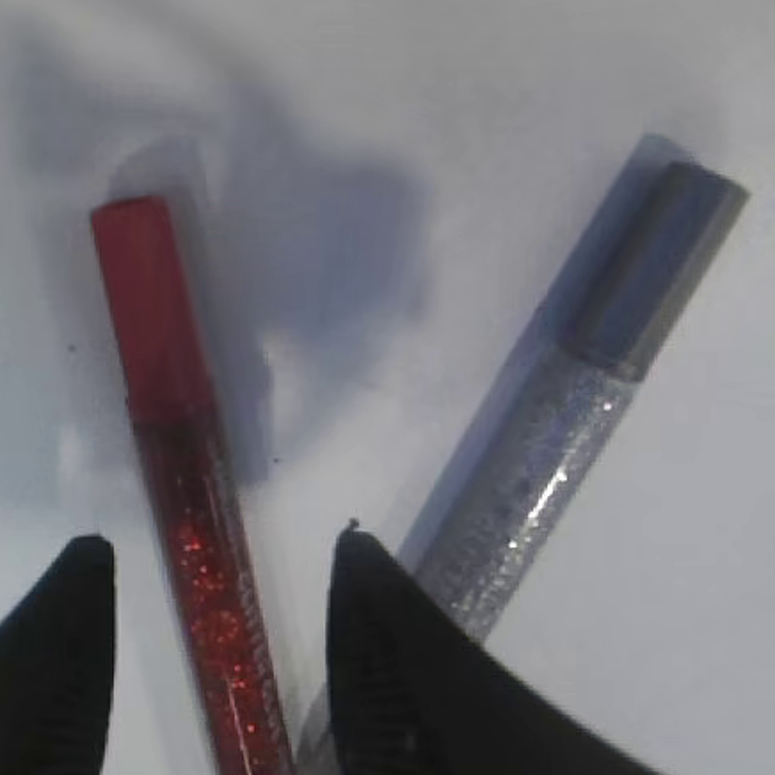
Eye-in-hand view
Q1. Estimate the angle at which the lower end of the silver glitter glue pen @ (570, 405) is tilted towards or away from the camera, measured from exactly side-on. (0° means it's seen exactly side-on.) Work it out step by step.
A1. Ends: lower (443, 618); upper (711, 173)
Axis, upper to lower (right, down, forward): [-0.46, 0.87, 0.18]
Result: away from the camera by 6 degrees

